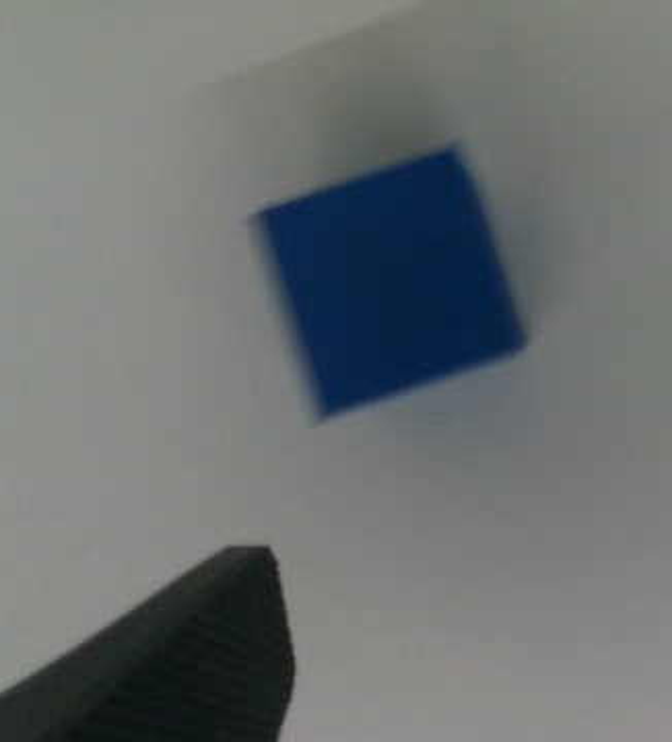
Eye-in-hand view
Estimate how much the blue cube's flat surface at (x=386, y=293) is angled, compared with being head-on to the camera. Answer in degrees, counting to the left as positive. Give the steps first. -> Normal (right, down, forward): [-0.21, 0.06, -0.98]
Result: 9
